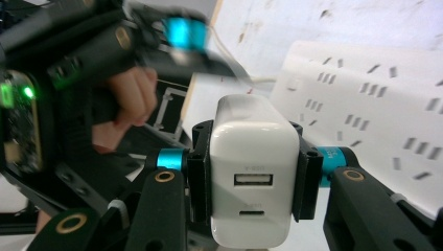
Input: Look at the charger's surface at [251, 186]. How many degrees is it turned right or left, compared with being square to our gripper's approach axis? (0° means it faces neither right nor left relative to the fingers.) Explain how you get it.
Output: Normal (right, down, forward): [-0.01, 0.26, -0.97]
Fingers: [-0.01, -0.31, 0.95]
Result: 1° left
